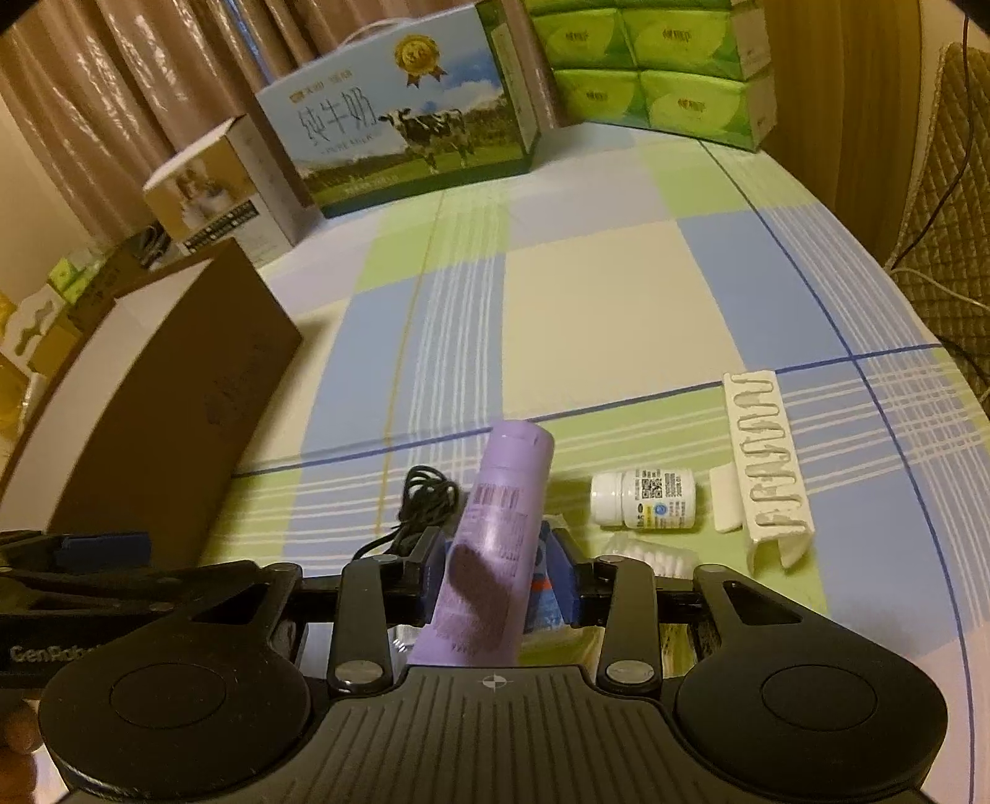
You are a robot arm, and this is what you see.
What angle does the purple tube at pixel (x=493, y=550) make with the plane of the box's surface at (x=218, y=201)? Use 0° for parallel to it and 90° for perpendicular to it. 60 degrees.
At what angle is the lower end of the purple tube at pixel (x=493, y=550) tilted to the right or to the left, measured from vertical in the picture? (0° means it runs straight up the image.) 15 degrees to the left.
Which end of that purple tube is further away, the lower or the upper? The upper end.
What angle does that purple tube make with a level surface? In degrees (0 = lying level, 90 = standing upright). 2 degrees.
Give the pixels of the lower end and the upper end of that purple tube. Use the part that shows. (x=459, y=678) and (x=526, y=421)
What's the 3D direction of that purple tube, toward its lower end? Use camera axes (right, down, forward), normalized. (-0.24, 0.83, -0.51)
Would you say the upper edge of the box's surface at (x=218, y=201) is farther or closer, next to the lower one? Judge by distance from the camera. Closer.
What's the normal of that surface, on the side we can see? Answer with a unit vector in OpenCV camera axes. (0.24, 0.72, -0.65)
